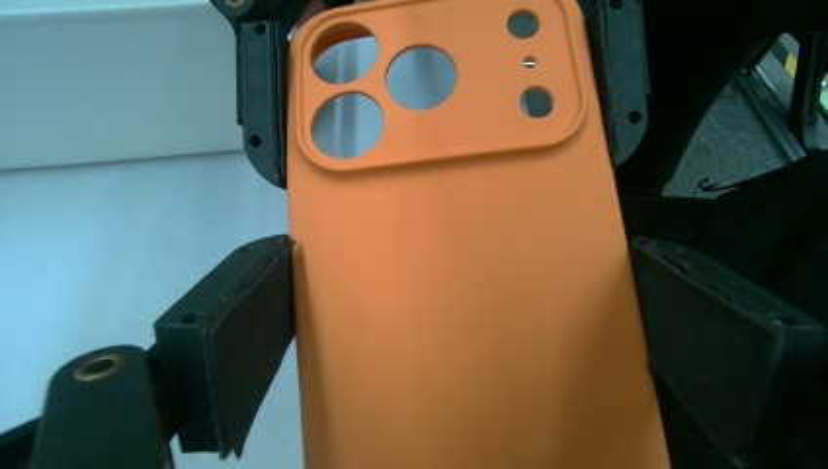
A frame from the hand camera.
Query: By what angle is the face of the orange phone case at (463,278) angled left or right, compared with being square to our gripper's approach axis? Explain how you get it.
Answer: Normal (right, down, forward): x=-0.04, y=-0.20, z=-0.98
Fingers: x=0.00, y=-0.32, z=0.95
Result: 3° left
